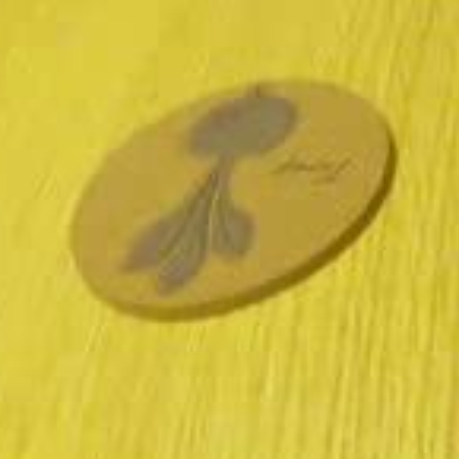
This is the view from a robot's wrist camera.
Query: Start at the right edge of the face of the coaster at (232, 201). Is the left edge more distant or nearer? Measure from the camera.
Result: more distant
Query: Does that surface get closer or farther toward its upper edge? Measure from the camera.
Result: farther
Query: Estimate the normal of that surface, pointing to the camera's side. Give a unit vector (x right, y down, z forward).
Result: [-0.33, -0.68, -0.65]
